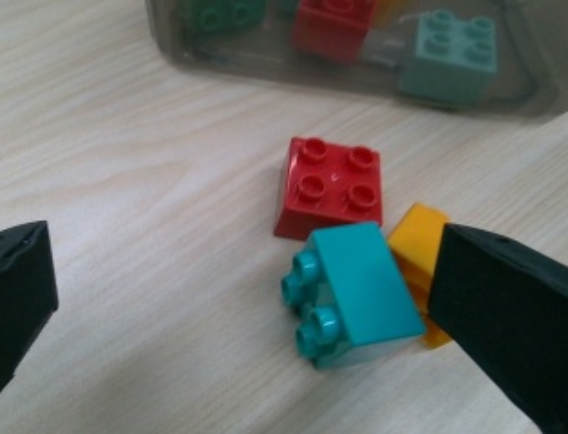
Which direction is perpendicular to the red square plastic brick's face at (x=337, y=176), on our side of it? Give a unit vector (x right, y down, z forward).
[0.17, -0.50, -0.85]
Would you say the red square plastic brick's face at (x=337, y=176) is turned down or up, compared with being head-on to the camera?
up
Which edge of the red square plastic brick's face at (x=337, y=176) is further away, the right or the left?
the right edge
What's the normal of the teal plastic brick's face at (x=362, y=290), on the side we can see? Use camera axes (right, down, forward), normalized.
[0.13, -0.53, -0.84]
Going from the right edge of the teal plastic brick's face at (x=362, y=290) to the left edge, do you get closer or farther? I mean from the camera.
closer
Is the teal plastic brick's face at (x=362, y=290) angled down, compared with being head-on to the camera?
no
